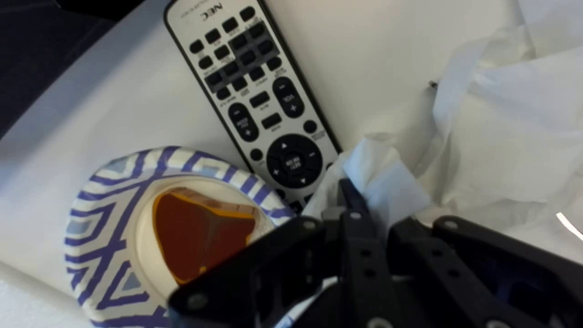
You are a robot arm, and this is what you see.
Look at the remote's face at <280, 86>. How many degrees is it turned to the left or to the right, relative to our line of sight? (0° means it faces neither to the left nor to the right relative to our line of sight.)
12° left.
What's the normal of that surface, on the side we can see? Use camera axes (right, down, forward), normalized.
x=-0.17, y=0.19, z=-0.97
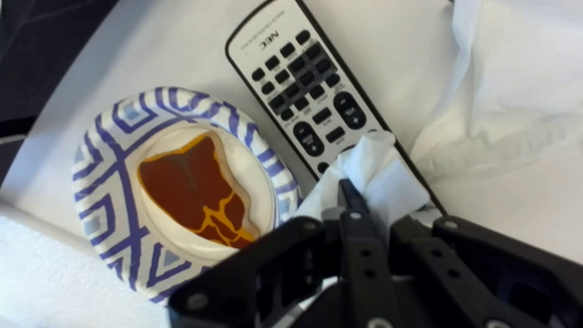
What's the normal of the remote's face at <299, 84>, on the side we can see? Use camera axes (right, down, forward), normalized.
x=-0.23, y=0.29, z=-0.93
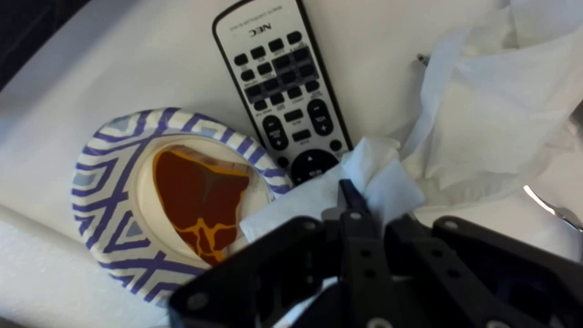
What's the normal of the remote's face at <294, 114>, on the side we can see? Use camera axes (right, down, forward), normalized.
x=-0.09, y=0.31, z=-0.95
